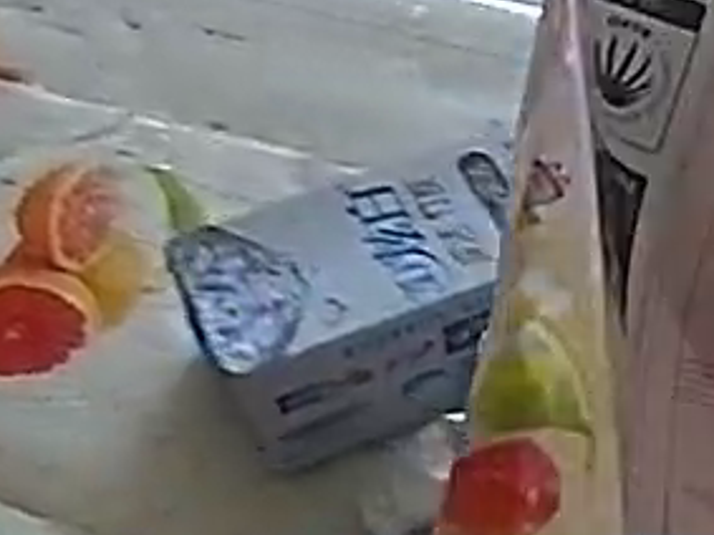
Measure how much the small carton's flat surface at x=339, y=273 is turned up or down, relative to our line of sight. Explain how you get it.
Normal (right, down, forward): [-0.11, -0.71, -0.70]
Result: 45 degrees up

